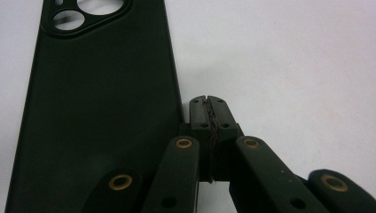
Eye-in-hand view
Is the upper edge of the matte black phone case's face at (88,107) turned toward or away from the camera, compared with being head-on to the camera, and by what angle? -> 25° away
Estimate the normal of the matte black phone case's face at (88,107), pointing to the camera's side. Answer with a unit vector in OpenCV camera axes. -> (0.09, -0.40, -0.91)
